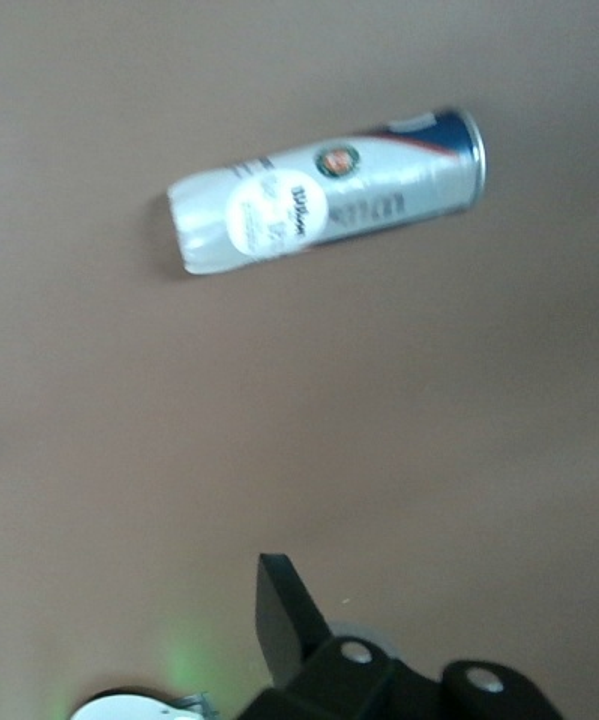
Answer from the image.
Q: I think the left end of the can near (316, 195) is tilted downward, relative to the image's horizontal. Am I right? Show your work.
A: Ends: left (175, 230); right (484, 153)
Result: yes
